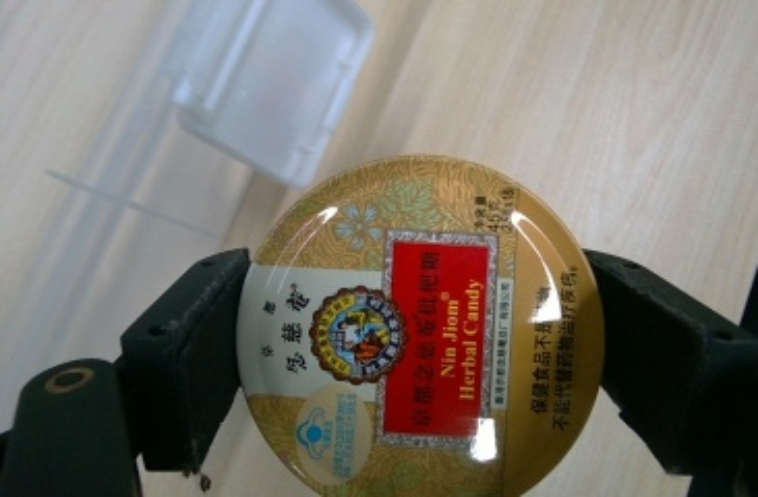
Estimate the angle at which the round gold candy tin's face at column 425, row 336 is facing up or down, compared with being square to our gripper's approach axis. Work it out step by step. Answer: Normal (right, down, forward): [-0.03, -0.01, -1.00]
Fingers: [-0.01, -0.30, 0.95]
Result: 18° up.
